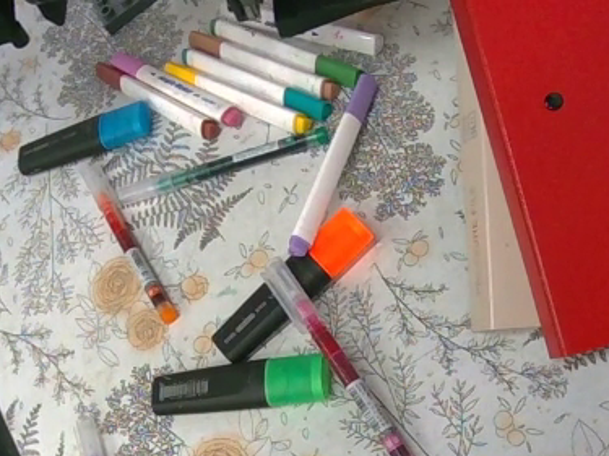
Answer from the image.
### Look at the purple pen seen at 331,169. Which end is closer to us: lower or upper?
The lower end.

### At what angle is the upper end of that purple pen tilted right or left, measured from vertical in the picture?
23 deg right.

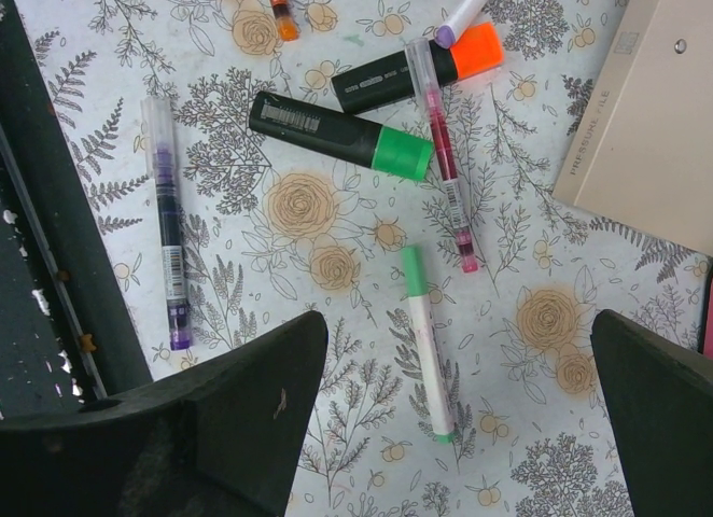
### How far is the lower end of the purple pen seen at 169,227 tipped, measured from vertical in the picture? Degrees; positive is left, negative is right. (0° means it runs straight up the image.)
-6

